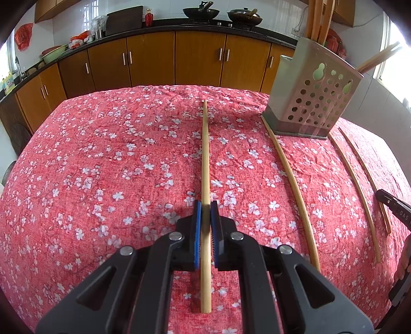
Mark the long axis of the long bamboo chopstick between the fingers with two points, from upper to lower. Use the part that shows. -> x=205, y=99 and x=205, y=313
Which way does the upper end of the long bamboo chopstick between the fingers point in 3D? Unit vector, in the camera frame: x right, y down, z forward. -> [0.00, -0.78, 0.62]
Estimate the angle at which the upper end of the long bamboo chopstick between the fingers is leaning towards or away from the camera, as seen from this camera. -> 40° away.
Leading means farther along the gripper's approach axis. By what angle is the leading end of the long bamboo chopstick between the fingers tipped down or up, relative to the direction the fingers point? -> 37° up.
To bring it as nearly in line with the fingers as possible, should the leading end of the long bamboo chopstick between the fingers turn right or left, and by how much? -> 0°.
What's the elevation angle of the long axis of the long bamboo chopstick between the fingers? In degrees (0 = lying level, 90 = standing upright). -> 0°.
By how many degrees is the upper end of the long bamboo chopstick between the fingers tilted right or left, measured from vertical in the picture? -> 0°.
